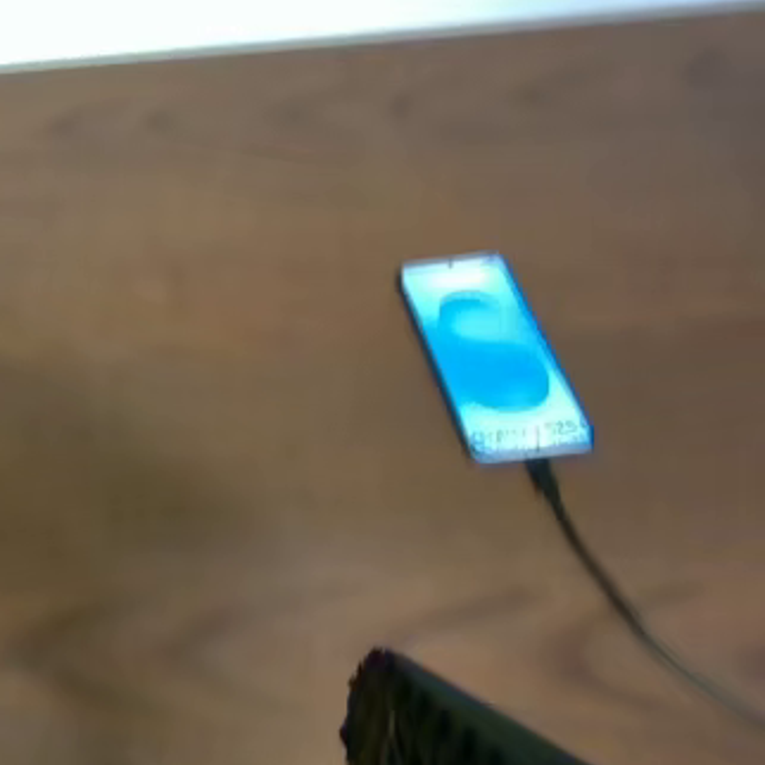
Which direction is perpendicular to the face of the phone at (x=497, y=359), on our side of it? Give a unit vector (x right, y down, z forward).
x=0.25, y=-0.54, z=-0.81

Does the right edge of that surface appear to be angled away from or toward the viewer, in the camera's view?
away

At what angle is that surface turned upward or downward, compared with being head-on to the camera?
36° up

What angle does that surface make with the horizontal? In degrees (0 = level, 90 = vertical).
1°

